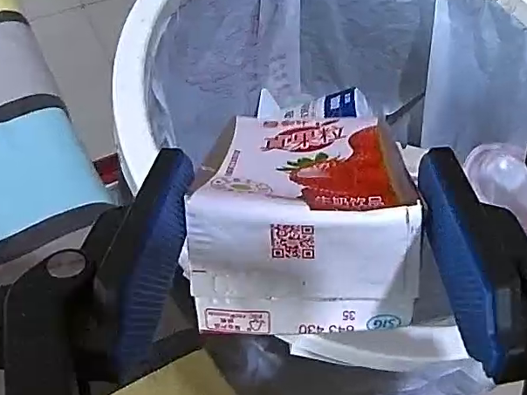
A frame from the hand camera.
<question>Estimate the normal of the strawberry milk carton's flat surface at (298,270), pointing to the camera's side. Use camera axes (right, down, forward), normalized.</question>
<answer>[-0.13, 0.55, -0.82]</answer>
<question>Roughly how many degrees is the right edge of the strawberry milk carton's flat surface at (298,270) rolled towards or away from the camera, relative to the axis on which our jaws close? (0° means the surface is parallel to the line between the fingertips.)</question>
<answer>Towards by 4 deg</answer>
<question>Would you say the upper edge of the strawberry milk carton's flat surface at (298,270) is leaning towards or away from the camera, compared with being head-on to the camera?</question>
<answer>Towards</answer>
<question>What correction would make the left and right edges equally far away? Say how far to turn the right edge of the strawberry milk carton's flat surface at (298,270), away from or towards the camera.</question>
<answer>Turn it away from the camera by 5 deg</answer>
